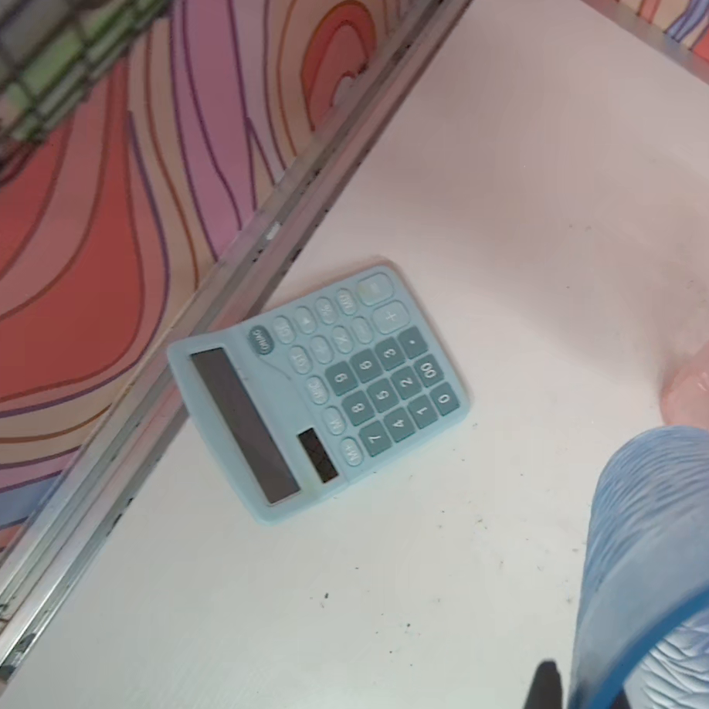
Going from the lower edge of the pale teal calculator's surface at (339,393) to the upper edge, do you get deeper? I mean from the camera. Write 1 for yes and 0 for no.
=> 1
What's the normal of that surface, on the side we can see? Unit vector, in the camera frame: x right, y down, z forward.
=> x=-0.05, y=-0.33, z=-0.94
